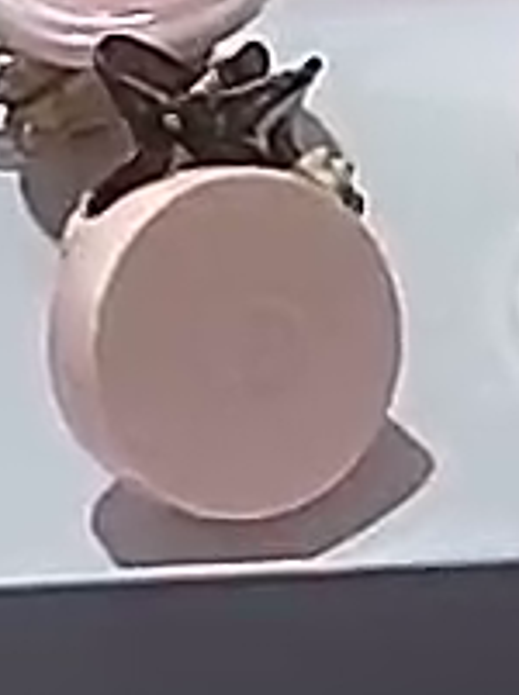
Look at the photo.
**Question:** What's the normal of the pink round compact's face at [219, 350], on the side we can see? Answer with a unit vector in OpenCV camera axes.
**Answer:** x=0.41, y=0.10, z=-0.91

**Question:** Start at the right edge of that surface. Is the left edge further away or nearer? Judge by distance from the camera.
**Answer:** nearer

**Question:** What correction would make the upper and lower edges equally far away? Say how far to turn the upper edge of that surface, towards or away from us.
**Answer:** turn it 6° away from us

